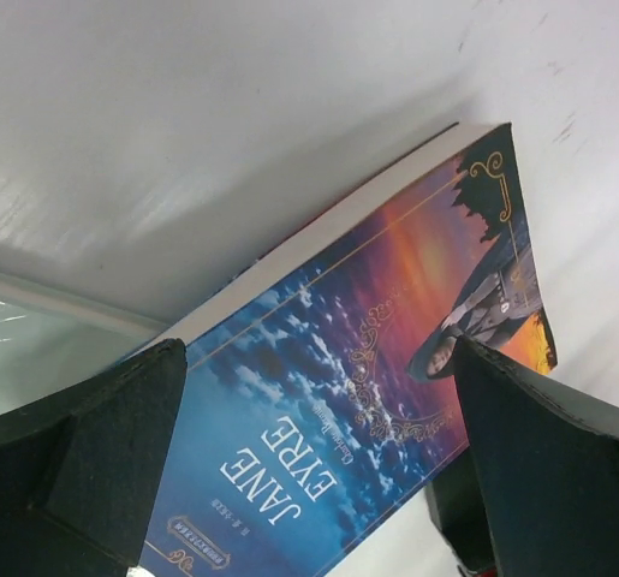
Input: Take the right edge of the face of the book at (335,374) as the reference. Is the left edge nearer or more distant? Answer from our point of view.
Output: nearer
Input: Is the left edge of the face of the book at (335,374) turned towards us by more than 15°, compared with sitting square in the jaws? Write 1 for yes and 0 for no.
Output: 1
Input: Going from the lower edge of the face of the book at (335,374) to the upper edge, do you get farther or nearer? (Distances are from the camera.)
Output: nearer
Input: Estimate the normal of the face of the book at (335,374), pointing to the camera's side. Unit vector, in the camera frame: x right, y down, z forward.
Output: (0.46, 0.33, -0.83)
